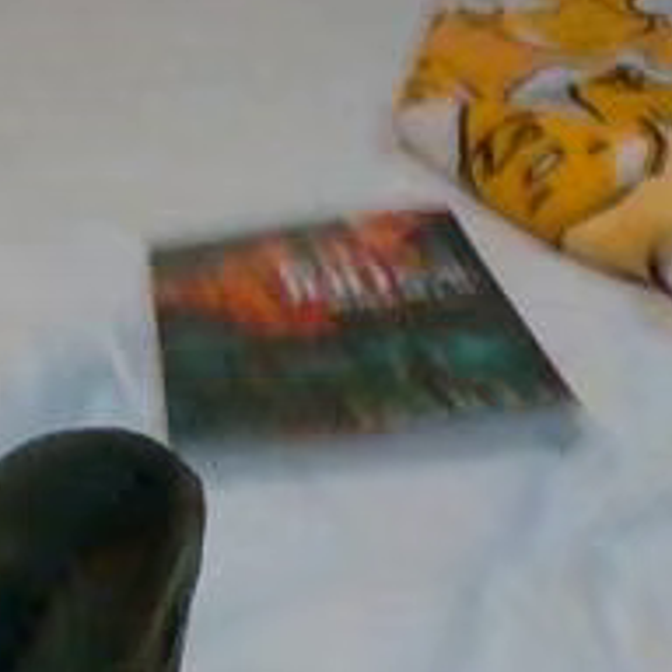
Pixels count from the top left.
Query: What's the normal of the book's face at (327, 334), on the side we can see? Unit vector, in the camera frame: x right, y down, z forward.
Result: (-0.05, -0.90, -0.43)
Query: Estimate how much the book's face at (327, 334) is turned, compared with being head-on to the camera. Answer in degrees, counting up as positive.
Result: 65
